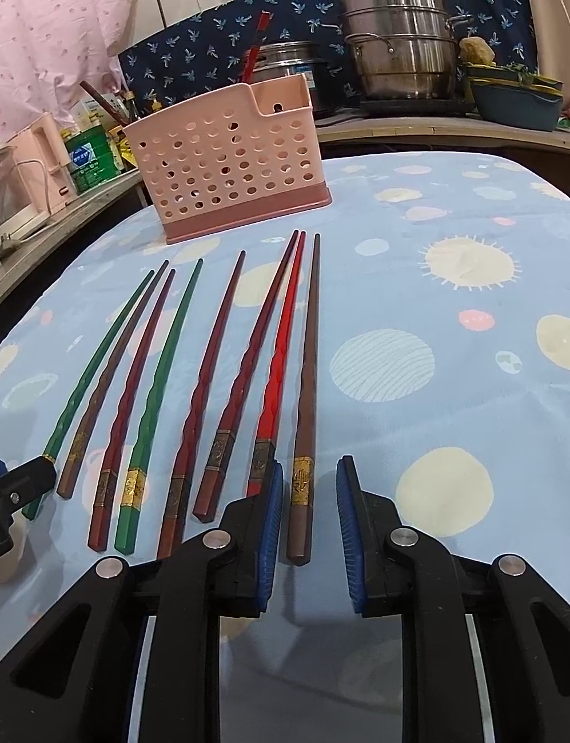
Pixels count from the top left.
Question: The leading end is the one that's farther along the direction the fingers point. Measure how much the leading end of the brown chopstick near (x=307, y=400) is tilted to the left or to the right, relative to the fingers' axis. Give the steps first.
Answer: Ends: upper (x=317, y=233); lower (x=299, y=566)
Axis, lower to upper (right, down, forward): x=0.09, y=-0.72, z=0.69
Fingers: x=0.07, y=-0.22, z=0.97
Result: 2° right.

